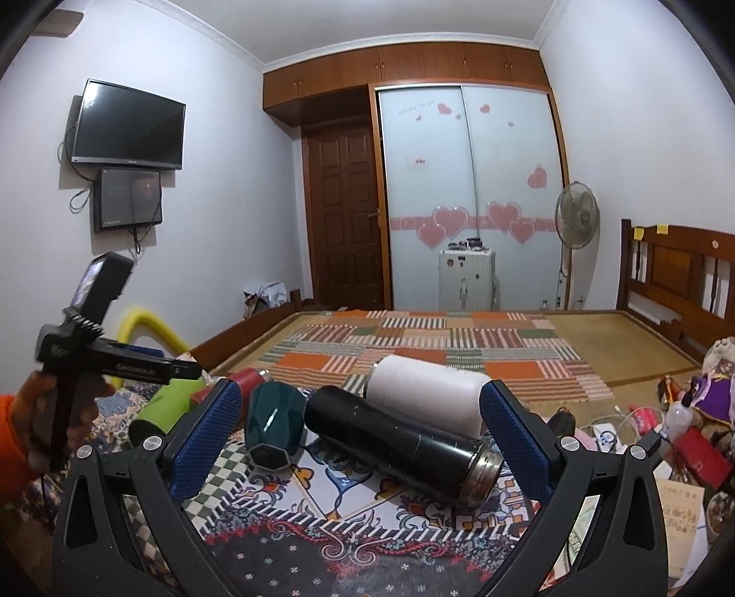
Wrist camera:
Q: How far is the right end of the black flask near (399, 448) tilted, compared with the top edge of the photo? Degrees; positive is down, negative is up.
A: 25
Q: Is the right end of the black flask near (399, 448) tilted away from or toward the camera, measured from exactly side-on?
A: toward
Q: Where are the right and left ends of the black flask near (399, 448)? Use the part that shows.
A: (493, 487) and (308, 399)
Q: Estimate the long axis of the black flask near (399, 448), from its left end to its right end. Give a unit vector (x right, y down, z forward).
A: (0.75, 0.11, -0.65)
